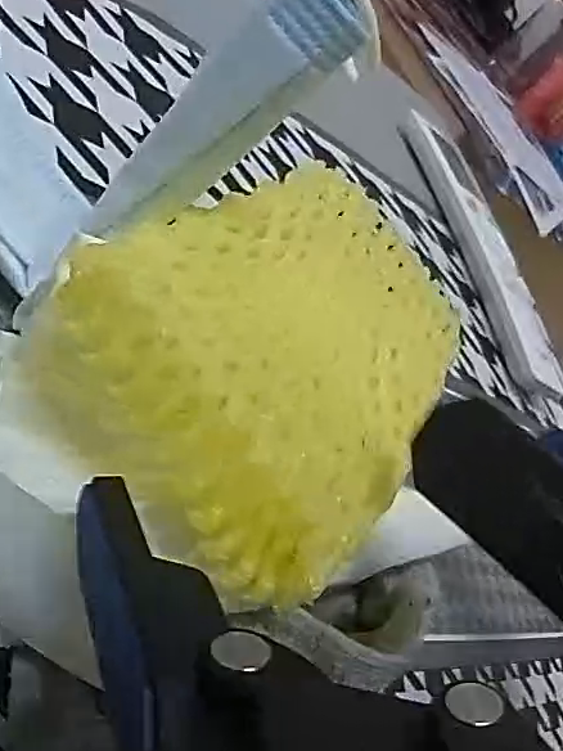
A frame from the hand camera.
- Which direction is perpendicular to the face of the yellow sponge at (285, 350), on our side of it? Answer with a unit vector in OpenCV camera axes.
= x=0.69, y=-0.51, z=-0.52
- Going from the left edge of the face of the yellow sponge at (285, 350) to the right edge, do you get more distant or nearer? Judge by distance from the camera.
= more distant
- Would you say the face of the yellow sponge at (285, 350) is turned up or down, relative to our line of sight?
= up
